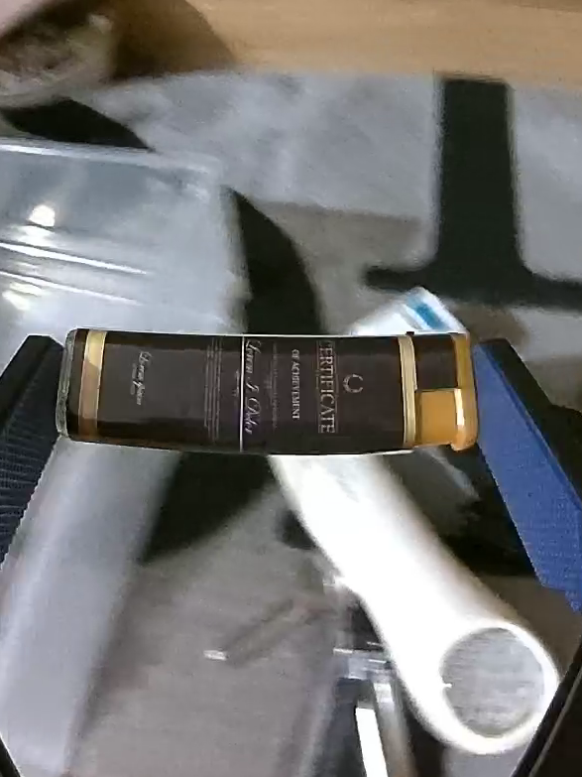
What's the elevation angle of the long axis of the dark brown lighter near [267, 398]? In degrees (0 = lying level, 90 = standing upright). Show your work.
Ends: right [477, 391]; left [57, 388]
Axis, left to right (right, down, forward): x=1.00, y=0.00, z=0.02
Up: x=-0.07, y=-0.42, z=-0.90
Result: 5°
